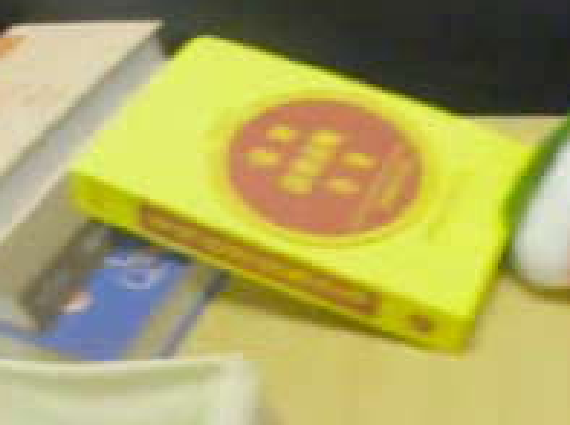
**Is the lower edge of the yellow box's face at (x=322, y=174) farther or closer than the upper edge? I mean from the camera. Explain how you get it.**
Normal (right, down, forward): x=0.01, y=-0.65, z=-0.76
Result: Closer.

